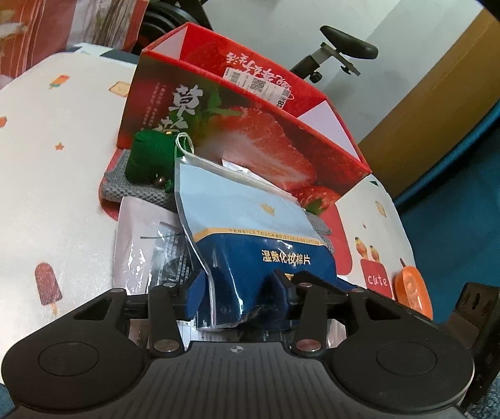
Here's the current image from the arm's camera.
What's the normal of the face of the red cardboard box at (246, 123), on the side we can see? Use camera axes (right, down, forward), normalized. (0.02, 0.77, -0.64)
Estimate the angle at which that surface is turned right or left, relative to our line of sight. right by 1°
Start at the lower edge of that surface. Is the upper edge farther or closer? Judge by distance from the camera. closer
